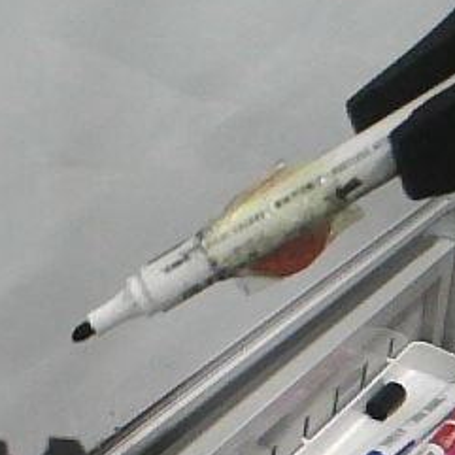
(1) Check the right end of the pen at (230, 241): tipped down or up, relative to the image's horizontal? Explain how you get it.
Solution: Ends: right (401, 135); left (73, 338)
Result: up
